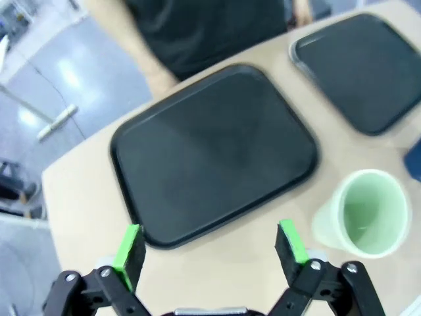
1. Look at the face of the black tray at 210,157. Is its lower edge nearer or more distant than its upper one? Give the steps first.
Normal (right, down, forward): [-0.18, -0.34, -0.92]
Result: Nearer
